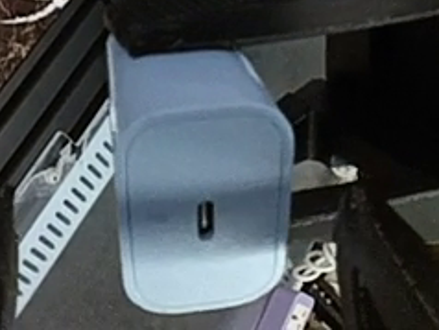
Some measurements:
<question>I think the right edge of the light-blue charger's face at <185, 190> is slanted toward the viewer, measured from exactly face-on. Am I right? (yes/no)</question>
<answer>no</answer>
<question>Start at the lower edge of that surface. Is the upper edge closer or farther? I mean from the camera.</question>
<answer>closer</answer>
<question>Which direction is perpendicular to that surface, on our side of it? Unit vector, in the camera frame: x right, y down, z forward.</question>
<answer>(0.24, 0.53, -0.82)</answer>
